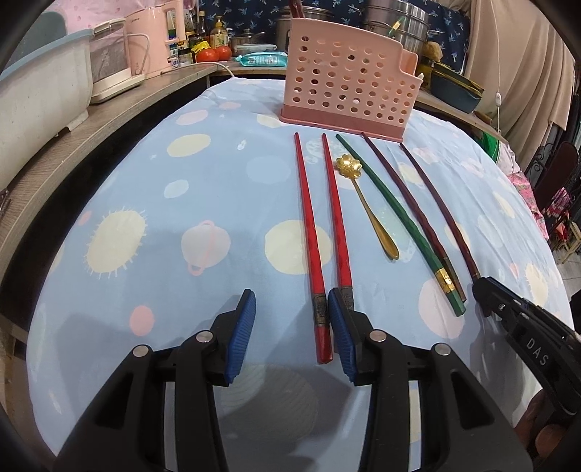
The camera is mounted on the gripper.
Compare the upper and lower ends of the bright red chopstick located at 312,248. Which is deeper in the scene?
The upper end.
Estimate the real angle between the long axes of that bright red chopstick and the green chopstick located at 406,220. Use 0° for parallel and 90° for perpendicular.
13°.
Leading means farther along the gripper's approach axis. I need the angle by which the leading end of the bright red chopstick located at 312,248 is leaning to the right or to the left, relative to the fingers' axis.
3° to the left.
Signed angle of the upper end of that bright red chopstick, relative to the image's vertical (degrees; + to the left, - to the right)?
7
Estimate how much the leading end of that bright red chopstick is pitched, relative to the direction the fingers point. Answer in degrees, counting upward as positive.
37
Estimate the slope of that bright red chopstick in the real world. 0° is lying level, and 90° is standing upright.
1°.
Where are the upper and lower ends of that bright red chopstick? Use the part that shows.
296,133 and 325,363
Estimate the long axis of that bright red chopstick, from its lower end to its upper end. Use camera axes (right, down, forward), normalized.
[-0.05, -0.79, 0.61]
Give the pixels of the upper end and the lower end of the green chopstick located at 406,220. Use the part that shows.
336,134 and 461,315
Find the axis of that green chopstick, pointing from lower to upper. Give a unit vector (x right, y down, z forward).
[-0.27, -0.77, 0.58]
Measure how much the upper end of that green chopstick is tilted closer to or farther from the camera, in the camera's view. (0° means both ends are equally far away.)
32° farther from the camera.
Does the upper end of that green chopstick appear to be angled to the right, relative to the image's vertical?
No.
